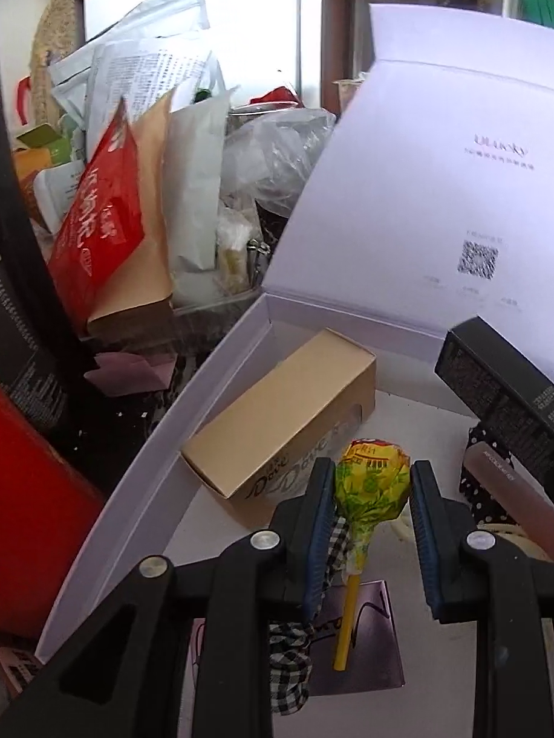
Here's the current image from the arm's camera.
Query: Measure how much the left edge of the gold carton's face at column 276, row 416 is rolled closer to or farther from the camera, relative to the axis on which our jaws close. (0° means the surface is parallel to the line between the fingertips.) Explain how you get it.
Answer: Normal (right, down, forward): [-0.12, -0.65, -0.75]
Line between the fingertips: [0.97, 0.01, -0.23]
Result: Closer to the camera by 3°
